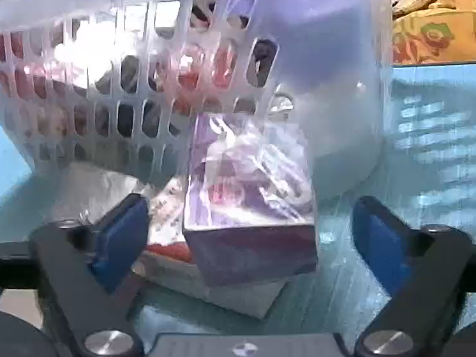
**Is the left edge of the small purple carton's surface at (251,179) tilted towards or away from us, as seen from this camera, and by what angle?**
4 degrees away

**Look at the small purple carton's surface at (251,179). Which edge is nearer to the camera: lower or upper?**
Lower

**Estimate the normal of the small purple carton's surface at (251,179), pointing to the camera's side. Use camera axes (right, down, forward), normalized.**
[-0.07, -0.69, -0.72]

